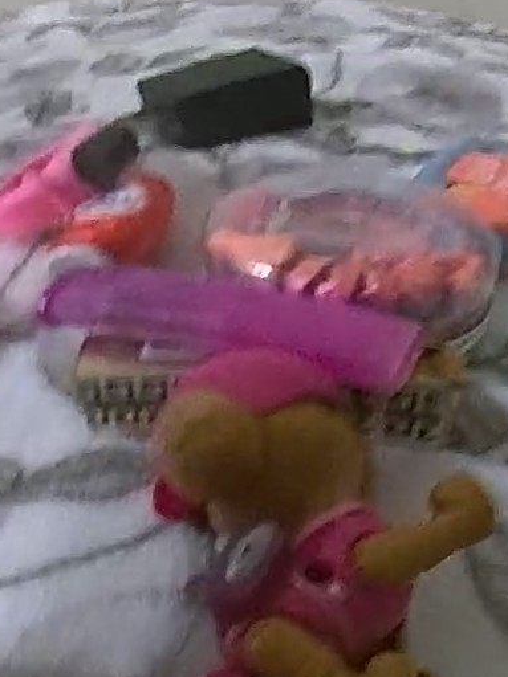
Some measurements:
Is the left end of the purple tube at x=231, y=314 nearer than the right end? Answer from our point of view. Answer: No.
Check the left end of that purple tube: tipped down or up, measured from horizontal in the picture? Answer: Up.
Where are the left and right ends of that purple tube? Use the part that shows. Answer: x=42, y=291 and x=417, y=358
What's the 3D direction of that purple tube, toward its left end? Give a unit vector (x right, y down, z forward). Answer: [-0.92, -0.21, 0.33]
